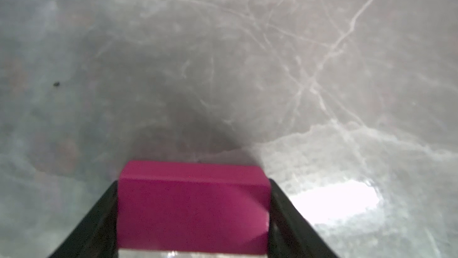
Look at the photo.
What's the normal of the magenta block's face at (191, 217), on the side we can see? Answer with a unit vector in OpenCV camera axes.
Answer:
(0.15, 0.23, -0.96)
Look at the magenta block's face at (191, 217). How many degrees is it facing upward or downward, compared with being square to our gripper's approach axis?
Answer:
Upward by 28 degrees
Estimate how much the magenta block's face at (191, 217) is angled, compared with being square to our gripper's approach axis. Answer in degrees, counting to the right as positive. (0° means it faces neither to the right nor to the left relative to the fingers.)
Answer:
1
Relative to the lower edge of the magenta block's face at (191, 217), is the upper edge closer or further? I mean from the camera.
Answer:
Closer
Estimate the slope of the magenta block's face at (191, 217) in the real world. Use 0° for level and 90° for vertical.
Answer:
4 degrees
